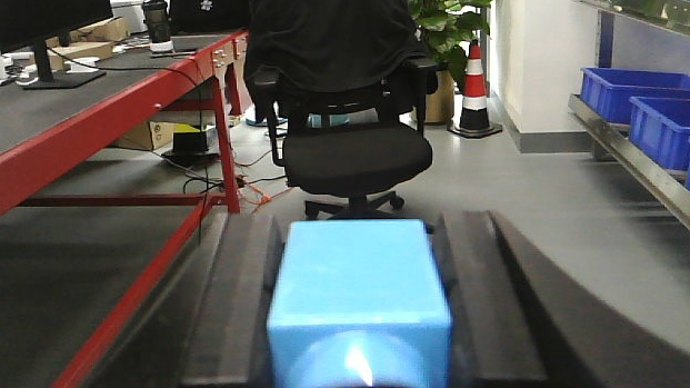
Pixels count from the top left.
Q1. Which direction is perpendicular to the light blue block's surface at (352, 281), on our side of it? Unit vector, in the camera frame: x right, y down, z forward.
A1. x=-0.02, y=-0.88, z=-0.47

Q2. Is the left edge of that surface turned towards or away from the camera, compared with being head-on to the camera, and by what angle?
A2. Away from the camera by 1 deg

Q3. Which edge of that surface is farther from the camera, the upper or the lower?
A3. The upper edge

